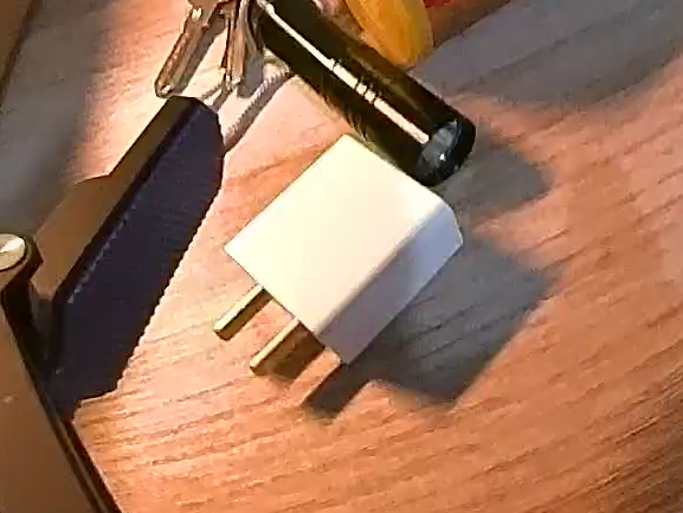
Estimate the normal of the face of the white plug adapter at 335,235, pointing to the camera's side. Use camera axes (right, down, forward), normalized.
(-0.26, -0.44, -0.86)

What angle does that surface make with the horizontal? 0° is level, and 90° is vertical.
1 deg

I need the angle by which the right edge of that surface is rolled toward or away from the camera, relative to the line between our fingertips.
6 deg toward

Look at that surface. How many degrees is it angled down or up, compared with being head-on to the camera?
29 deg up

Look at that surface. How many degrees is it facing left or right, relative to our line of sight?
17 deg left

